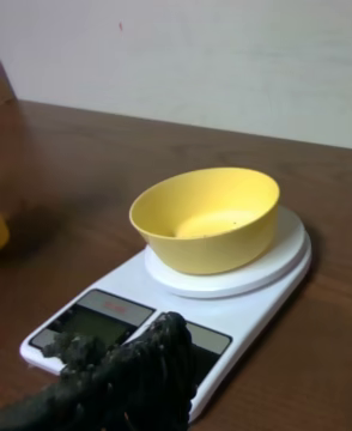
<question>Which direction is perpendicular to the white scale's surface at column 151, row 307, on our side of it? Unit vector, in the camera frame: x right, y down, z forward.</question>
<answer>[-0.29, -0.80, -0.53]</answer>
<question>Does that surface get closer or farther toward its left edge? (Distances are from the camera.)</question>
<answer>farther</answer>
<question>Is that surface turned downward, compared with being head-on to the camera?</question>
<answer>no</answer>
